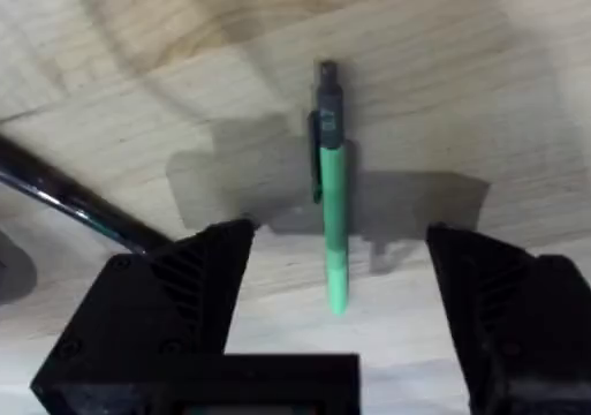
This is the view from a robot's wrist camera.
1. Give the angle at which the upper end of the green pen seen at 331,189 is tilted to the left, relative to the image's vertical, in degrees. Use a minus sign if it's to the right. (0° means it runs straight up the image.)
3
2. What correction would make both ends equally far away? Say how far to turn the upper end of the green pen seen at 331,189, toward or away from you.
Turn it away from me by 40°
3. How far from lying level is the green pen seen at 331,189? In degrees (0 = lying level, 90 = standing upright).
2°
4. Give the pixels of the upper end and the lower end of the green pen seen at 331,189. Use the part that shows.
324,61 and 339,314
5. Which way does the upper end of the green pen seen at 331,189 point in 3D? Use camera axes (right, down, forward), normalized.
x=-0.10, y=-0.78, z=-0.62
